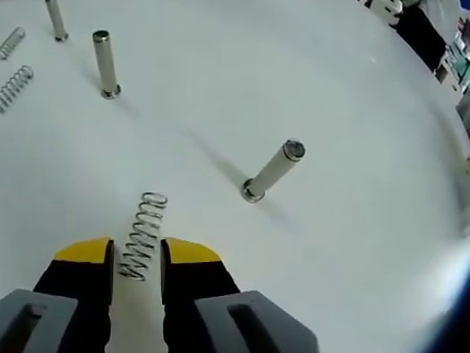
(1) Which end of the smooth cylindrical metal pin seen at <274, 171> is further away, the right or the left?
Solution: The left end
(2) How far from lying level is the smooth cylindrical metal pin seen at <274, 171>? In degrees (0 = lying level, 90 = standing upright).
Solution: 88 deg
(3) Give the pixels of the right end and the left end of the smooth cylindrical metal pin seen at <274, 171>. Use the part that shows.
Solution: <301, 143> and <245, 197>
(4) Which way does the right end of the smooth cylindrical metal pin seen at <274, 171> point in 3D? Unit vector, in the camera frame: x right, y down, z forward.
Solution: x=0.31, y=-0.38, z=-0.87
